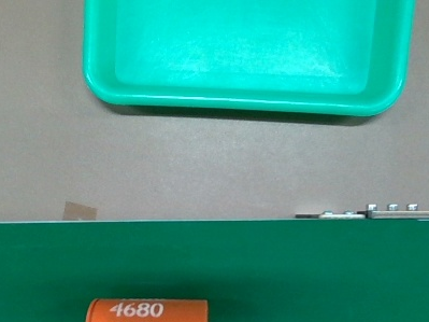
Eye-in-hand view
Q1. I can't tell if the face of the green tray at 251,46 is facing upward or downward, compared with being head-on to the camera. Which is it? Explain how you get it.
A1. Normal (right, down, forward): [0.00, -0.12, -0.99]
Result: upward

